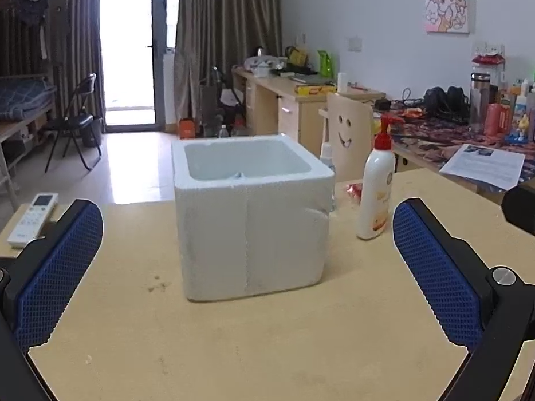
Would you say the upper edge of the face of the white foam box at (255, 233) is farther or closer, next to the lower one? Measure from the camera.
closer
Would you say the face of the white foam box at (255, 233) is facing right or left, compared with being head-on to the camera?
right
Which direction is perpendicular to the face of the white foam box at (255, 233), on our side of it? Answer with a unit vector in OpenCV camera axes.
[0.28, 0.44, -0.85]
